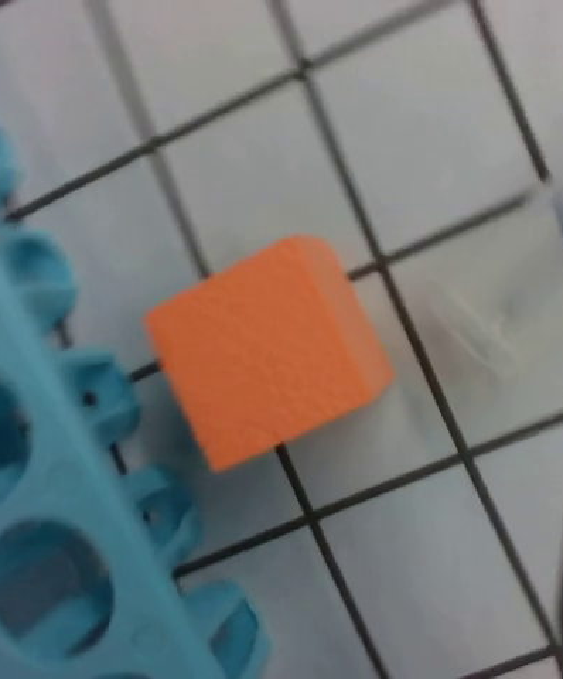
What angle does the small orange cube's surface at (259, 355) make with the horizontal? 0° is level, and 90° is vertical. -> 2 deg
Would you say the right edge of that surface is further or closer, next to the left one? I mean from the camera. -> Closer
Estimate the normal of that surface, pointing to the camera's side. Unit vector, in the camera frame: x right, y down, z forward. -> [-0.27, 0.02, -0.96]
